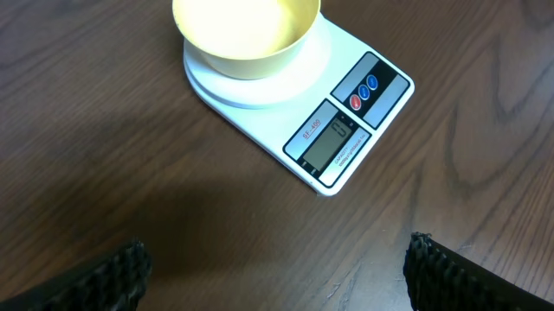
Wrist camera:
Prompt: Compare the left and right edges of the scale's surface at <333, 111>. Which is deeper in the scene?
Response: Right.

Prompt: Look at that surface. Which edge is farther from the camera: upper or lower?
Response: Upper.

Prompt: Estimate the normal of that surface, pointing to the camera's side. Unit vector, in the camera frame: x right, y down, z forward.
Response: x=0.07, y=-0.28, z=-0.96

